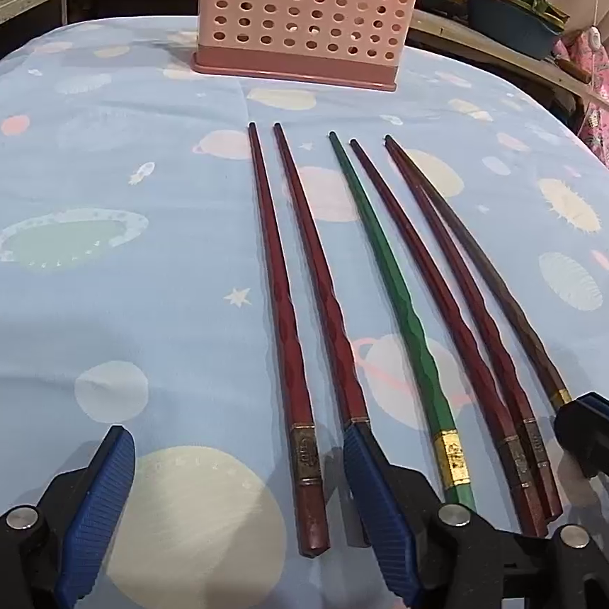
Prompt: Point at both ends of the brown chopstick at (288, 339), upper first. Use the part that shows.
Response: (251, 123) and (316, 556)

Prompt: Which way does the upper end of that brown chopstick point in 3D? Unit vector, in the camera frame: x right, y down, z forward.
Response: x=-0.15, y=-0.76, z=0.64

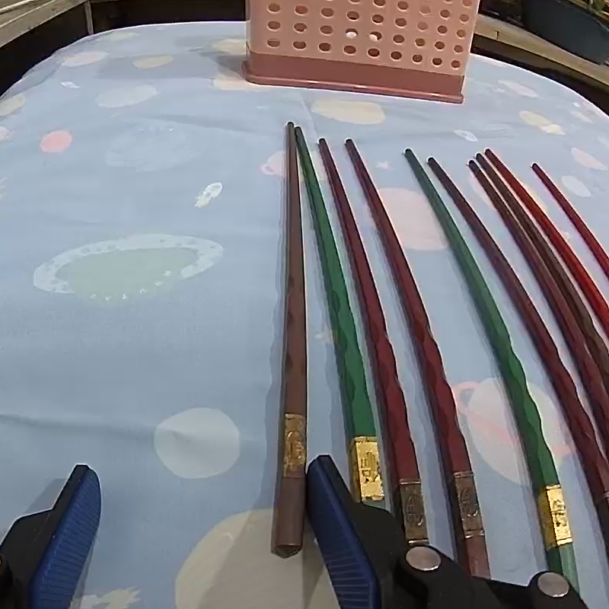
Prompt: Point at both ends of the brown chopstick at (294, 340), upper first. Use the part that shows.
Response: (289, 123) and (286, 556)

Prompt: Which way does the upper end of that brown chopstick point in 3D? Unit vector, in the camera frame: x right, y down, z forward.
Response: x=-0.01, y=-0.72, z=0.70

